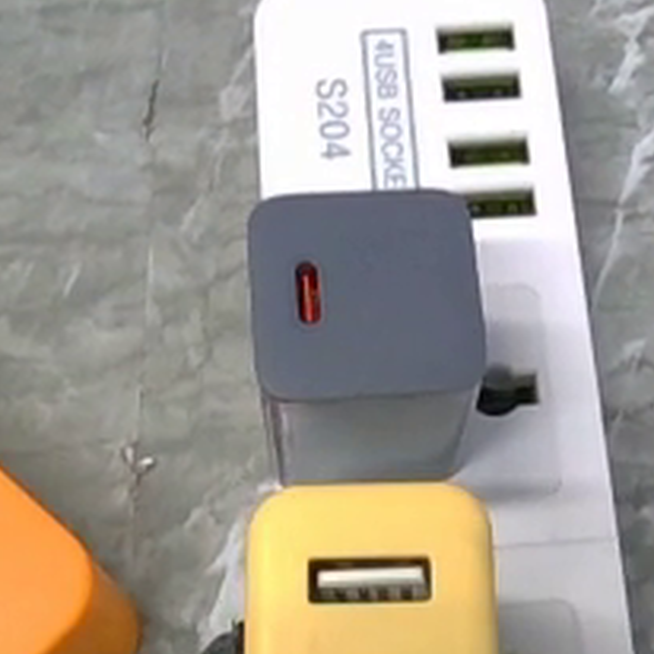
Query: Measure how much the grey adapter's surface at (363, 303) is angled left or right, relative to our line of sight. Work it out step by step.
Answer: Normal (right, down, forward): (-0.05, -0.43, -0.90)
Result: 2° left
